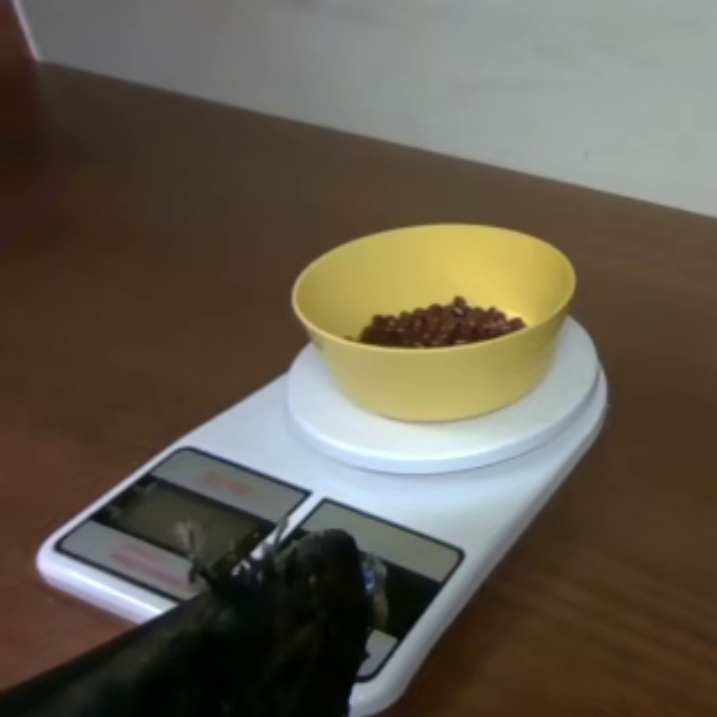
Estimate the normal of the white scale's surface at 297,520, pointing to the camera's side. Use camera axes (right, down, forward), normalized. (-0.21, -0.77, -0.60)
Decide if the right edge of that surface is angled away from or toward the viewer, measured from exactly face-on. toward
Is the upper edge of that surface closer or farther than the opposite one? farther
